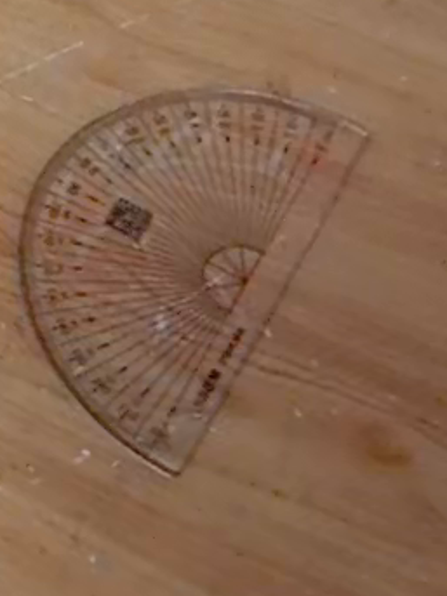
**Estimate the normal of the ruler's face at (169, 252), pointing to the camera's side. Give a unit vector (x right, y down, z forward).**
[0.23, -0.34, -0.91]

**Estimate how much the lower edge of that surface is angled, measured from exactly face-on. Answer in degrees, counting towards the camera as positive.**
22

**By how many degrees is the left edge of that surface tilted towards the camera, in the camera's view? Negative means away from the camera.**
13

